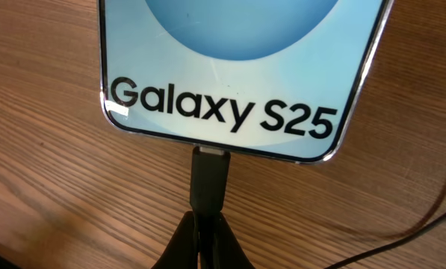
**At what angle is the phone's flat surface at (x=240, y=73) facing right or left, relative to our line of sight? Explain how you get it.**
Normal (right, down, forward): [-0.08, 0.32, -0.94]
Result: 1 degree left

